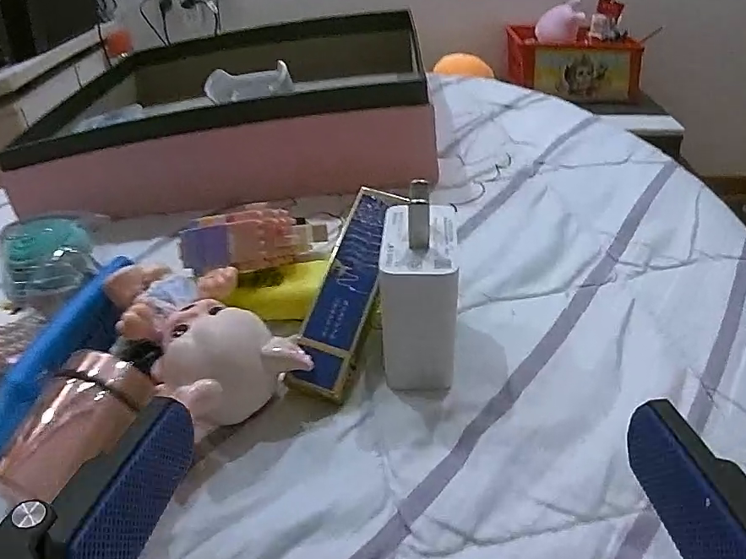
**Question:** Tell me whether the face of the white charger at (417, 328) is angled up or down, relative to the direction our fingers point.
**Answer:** Down

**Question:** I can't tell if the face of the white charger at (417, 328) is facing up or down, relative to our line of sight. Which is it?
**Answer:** Down

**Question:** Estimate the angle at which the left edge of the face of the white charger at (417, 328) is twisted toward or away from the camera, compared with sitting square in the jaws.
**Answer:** Away by 2 deg

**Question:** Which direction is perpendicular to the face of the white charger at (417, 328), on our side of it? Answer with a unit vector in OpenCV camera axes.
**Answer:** [-0.09, 0.53, -0.85]

